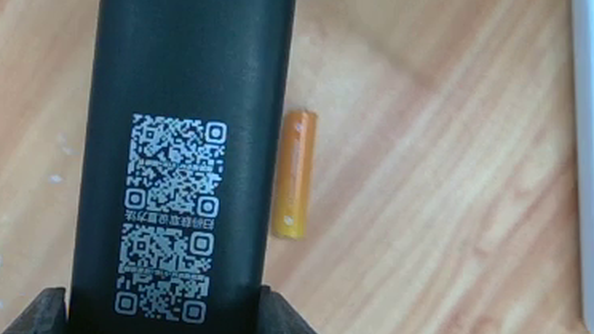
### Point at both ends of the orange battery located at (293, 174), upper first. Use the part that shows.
(299, 110) and (287, 238)

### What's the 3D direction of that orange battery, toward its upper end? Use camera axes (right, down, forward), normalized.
(0.09, -1.00, 0.04)

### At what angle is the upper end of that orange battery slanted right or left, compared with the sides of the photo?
Right by 5°

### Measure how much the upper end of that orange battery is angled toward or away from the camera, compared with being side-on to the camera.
Away from the camera by 2°

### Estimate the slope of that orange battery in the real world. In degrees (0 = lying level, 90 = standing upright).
0°

